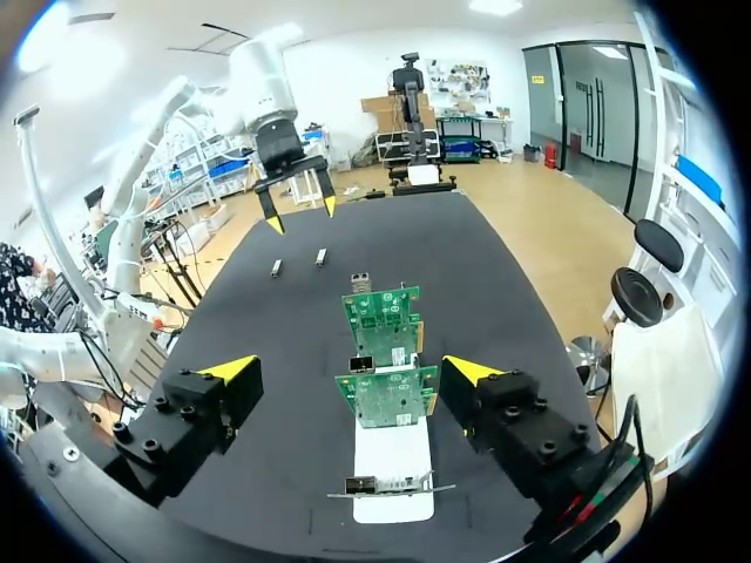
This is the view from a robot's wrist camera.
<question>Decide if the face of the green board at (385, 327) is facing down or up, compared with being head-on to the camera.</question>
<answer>Down.</answer>
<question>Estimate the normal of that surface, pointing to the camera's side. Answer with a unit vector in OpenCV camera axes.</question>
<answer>(0.06, 0.65, -0.76)</answer>
